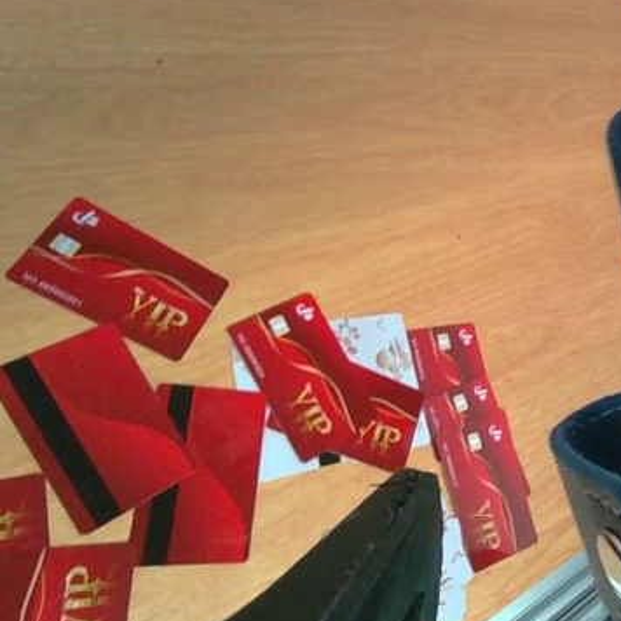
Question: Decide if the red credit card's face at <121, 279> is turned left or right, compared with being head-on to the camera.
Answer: Right

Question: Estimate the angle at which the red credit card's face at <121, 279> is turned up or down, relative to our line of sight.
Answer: Up by 19°

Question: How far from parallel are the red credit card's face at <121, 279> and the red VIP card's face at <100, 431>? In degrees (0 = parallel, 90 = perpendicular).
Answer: 0°

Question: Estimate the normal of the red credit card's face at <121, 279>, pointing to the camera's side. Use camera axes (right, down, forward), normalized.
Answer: (0.35, -0.29, -0.89)

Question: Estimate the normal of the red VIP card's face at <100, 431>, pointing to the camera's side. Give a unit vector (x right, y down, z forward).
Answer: (0.34, -0.29, -0.89)

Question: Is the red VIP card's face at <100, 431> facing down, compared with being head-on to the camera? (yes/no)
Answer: No

